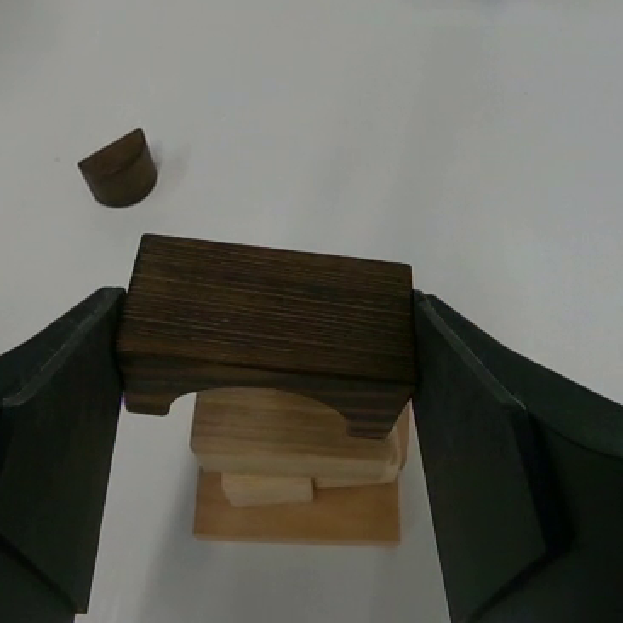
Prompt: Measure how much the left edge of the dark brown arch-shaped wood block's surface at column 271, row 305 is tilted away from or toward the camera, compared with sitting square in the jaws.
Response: Toward by 4 degrees

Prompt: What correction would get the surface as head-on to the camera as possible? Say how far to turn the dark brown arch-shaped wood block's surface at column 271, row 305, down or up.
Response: Turn it down by 28 degrees

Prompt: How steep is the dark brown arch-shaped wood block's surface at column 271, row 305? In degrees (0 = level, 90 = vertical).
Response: 8 degrees

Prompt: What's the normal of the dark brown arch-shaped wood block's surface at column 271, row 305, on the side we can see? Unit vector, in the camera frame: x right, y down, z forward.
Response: x=0.13, y=-0.46, z=-0.88

